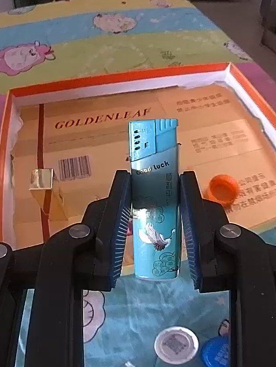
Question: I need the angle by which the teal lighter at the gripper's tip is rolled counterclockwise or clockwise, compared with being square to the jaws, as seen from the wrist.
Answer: 3° CCW

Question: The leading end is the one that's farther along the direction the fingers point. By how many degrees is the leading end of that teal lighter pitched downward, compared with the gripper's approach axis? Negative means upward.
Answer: -60

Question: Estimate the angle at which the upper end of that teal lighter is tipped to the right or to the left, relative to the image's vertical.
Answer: 3° left

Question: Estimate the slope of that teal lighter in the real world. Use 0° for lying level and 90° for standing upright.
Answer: 34°

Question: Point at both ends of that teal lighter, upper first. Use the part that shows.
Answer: (150, 119) and (158, 279)

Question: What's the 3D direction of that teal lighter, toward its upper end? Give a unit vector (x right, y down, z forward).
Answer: x=-0.04, y=-1.00, z=-0.02

